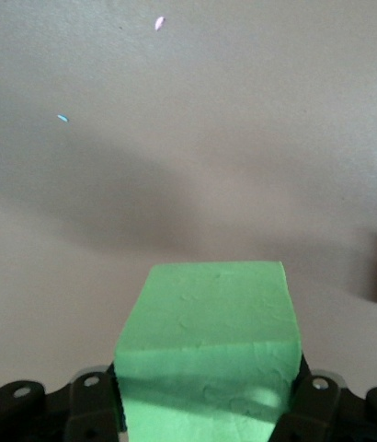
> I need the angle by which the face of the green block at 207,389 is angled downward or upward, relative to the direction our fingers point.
Downward by 12 degrees.
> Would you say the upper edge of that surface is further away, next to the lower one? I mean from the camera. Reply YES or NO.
NO
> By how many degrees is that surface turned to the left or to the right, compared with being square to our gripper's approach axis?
To the right by 3 degrees.
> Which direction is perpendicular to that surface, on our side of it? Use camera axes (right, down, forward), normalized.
(-0.07, 0.28, -0.96)
